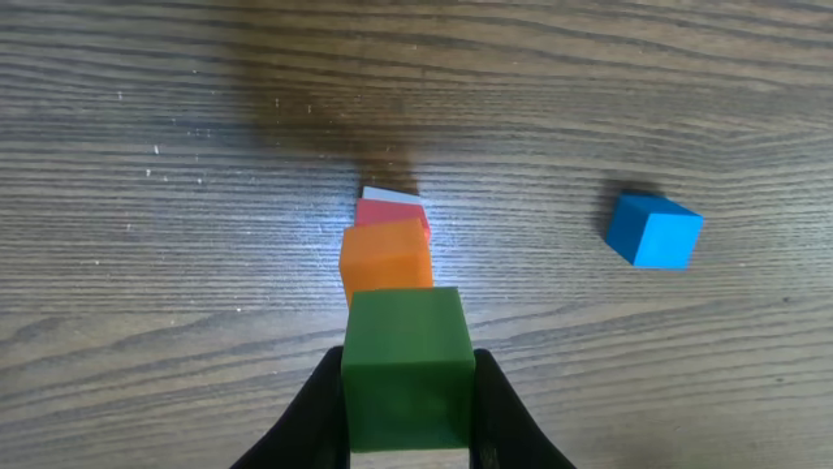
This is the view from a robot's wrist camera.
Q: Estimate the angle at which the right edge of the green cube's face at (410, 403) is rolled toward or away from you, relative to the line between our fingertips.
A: 0 degrees.
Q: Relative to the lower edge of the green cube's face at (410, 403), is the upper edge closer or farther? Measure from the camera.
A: Closer.
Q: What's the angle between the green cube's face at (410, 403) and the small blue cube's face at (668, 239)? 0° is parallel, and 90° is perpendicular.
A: 8 degrees.
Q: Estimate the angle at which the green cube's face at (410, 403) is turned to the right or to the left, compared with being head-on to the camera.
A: Left by 2 degrees.
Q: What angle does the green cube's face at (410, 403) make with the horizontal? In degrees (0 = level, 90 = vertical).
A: 10 degrees.
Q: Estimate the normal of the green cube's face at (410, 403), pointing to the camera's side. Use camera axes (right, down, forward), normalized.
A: x=-0.01, y=0.25, z=-0.97
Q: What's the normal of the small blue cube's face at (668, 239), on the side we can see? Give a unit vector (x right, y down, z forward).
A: x=0.06, y=0.37, z=-0.93
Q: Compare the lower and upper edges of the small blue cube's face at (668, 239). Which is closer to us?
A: Upper.
